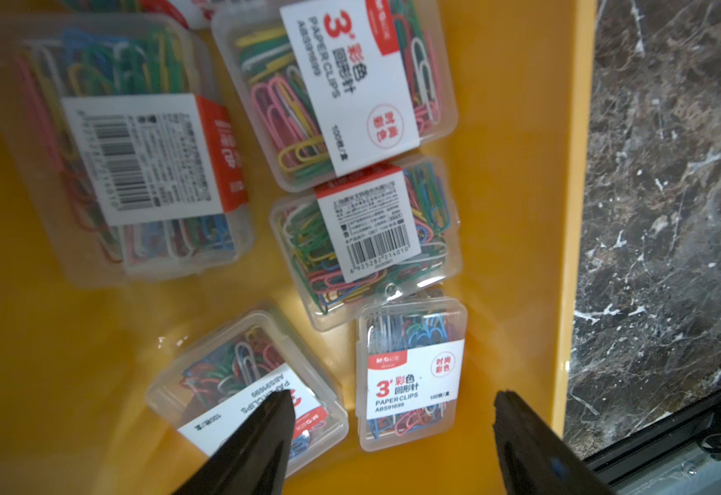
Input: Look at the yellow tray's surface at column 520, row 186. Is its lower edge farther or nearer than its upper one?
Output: farther
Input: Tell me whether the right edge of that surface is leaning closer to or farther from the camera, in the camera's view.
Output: closer
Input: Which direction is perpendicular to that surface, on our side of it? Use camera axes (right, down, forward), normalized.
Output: (-0.93, 0.26, -0.26)
